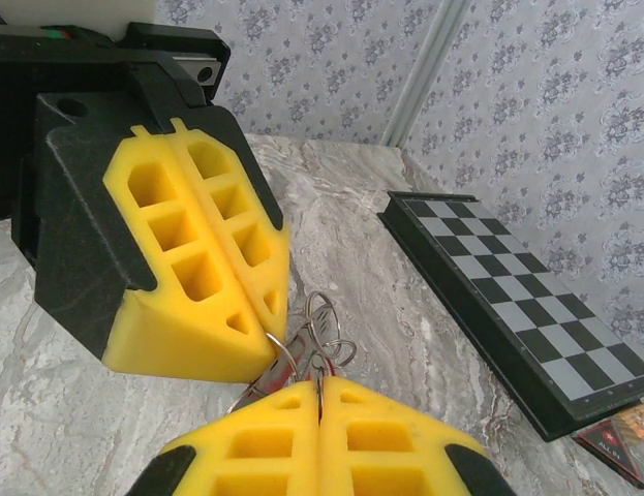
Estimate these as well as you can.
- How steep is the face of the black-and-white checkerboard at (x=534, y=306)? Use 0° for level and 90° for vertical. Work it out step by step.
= Normal (right, down, forward): x=0.30, y=-0.74, z=-0.60
Up: x=0.30, y=-0.74, z=-0.59
Result: 0°
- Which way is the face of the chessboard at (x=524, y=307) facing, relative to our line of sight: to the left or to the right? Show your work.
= Normal (right, down, forward): x=0.30, y=-0.74, z=-0.60
Result: to the right
